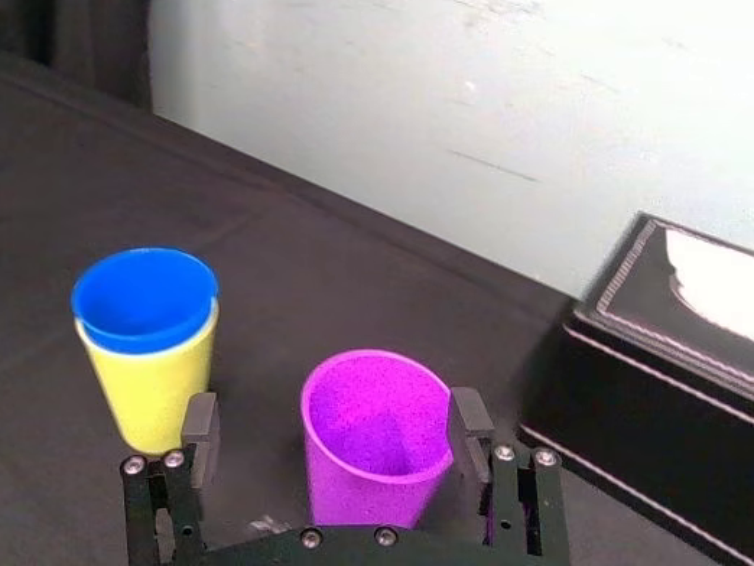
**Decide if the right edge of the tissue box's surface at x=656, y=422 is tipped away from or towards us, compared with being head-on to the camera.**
Towards us

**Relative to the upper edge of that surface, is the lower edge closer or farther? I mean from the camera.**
Farther

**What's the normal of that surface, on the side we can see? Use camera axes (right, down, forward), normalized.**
(-0.55, 0.47, -0.69)

